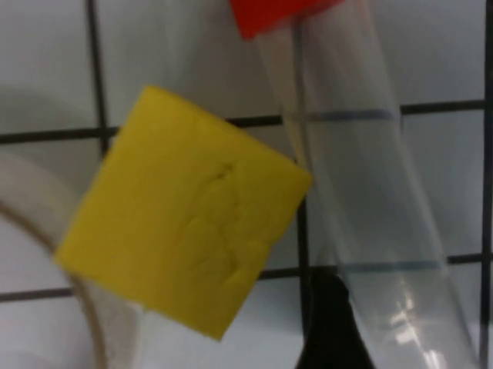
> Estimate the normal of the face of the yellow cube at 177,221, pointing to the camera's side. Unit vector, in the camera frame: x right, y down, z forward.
(0.17, 0.07, -0.98)
